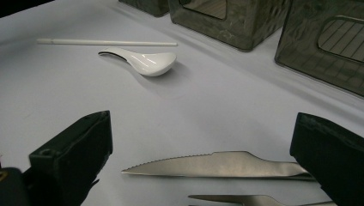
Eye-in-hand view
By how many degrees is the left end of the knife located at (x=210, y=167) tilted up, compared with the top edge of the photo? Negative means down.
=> 0
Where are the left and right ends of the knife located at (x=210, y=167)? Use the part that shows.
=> (x=122, y=166) and (x=311, y=167)
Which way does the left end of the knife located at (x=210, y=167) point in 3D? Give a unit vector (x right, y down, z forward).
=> [-0.99, 0.05, 0.14]
